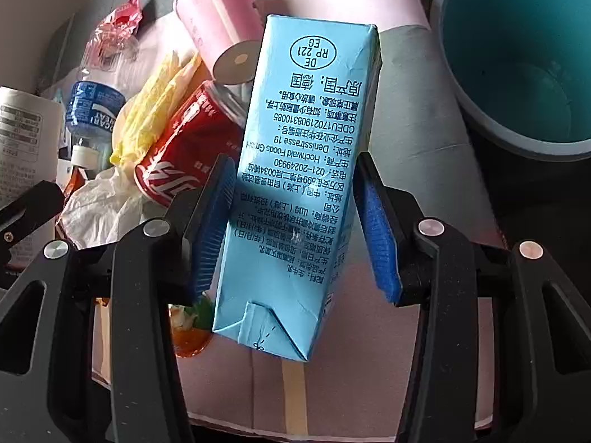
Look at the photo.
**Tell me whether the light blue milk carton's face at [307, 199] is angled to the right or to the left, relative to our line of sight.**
to the left

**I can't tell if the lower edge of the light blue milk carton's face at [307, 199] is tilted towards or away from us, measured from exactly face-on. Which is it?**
away from us

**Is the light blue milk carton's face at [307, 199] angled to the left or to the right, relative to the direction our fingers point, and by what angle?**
18° to the left

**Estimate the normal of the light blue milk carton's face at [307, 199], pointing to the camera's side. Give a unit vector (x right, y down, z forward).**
x=-0.28, y=0.23, z=-0.93

